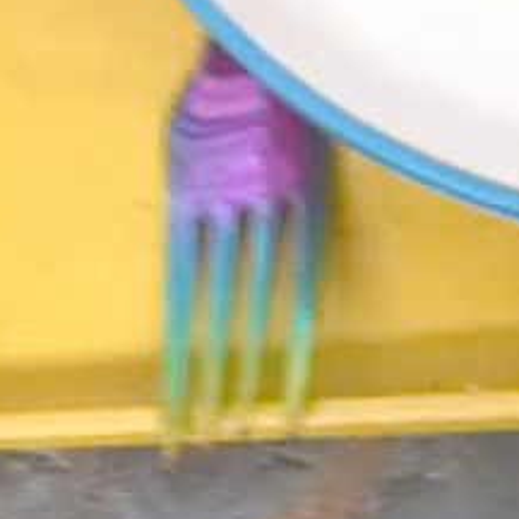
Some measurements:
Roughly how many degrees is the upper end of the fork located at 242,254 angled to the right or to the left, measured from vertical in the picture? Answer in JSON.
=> {"direction": "right", "degrees": 1}
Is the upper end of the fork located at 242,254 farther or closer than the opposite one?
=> Farther.
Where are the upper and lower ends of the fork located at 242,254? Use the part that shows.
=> 245,51 and 238,445
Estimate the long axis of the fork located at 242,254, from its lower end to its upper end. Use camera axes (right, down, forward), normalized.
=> x=0.04, y=-0.85, z=0.52
